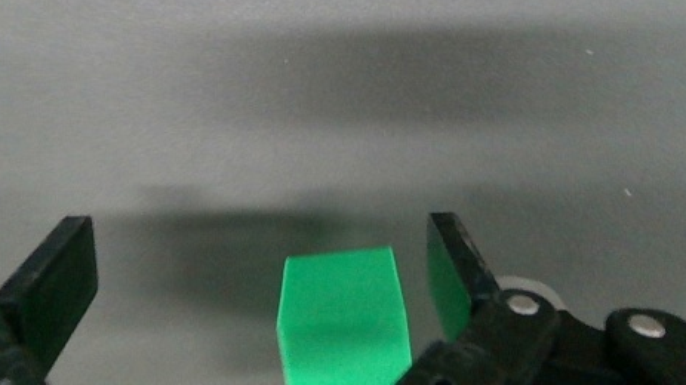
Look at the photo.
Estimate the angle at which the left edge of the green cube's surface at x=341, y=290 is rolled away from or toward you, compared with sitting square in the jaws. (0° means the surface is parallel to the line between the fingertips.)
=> 5 deg away from me.
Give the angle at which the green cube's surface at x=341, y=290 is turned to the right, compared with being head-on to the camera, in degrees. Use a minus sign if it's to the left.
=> -8
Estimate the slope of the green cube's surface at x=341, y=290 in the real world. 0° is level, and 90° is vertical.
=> 87 deg.
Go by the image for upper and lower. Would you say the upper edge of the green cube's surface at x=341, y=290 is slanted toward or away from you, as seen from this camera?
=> Away from me.
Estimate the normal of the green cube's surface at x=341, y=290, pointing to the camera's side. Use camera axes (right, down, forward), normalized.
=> [-0.09, -0.89, -0.45]
